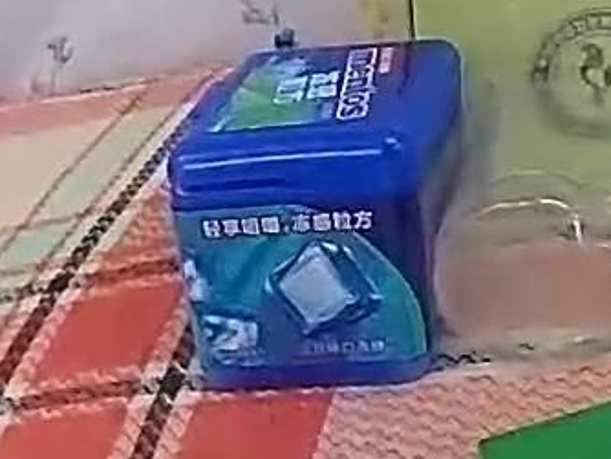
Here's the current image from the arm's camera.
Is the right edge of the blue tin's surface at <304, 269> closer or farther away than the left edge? Closer
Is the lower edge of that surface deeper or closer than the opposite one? Deeper
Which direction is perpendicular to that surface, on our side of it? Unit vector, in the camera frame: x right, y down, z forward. x=-0.27, y=0.46, z=-0.85
